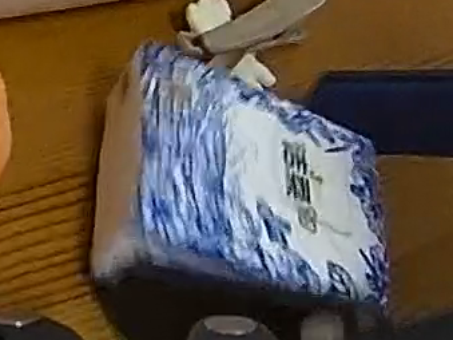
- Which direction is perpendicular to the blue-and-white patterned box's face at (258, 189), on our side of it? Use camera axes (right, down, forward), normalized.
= (0.50, -0.56, -0.67)
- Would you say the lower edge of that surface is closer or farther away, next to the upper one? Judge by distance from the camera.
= Closer
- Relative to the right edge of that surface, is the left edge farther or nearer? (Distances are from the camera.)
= Nearer
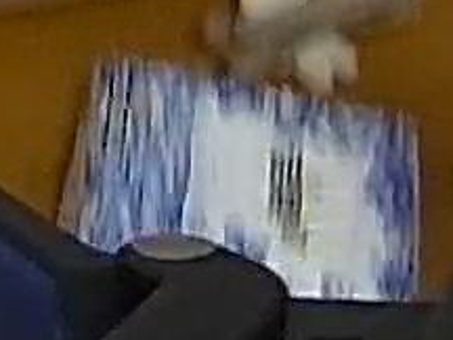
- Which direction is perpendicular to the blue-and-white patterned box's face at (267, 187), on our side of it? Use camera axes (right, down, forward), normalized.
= (0.27, -0.57, -0.77)
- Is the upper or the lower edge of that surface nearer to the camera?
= Lower
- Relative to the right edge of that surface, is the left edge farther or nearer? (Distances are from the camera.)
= Nearer
